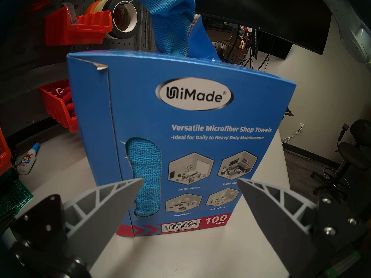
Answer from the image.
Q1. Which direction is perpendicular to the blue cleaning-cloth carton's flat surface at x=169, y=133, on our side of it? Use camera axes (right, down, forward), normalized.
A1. x=0.18, y=0.53, z=-0.83

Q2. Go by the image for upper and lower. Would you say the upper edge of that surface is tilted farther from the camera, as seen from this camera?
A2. No

